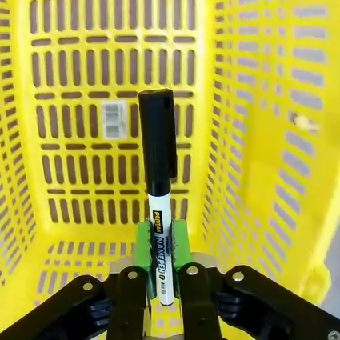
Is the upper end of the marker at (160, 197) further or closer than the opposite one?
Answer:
Closer
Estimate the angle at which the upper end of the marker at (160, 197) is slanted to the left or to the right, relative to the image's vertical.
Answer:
2° to the left
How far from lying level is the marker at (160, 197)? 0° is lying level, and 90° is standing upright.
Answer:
4°
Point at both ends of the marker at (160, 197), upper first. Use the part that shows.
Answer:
(155, 90) and (164, 305)
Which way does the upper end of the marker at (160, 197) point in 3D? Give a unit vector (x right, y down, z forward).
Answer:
(-0.03, -0.93, -0.36)
